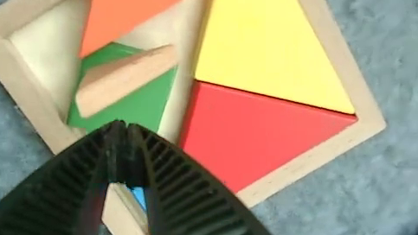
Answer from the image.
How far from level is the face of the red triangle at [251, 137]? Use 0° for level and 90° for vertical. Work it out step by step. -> Normal (right, down, forward): [0.23, 0.35, -0.91]
Up: [0.22, 0.33, -0.92]
Result: 1°
